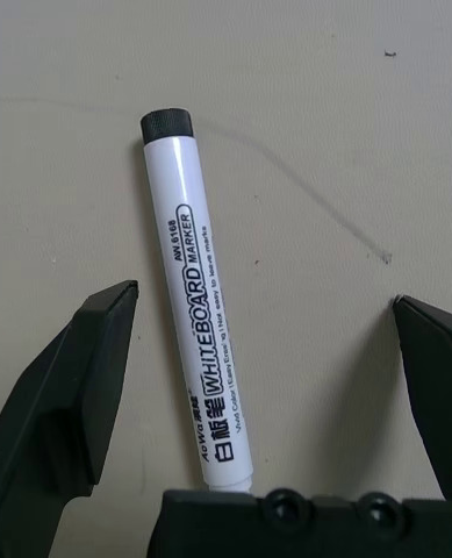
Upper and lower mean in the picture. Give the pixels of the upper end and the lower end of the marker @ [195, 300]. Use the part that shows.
[161, 110] and [231, 494]
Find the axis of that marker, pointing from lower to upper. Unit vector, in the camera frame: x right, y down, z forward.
x=-0.17, y=-0.98, z=-0.07
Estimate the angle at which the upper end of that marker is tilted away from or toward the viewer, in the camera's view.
toward the viewer by 7°
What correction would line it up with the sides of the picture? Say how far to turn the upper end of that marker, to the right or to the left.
turn it to the right by 10°
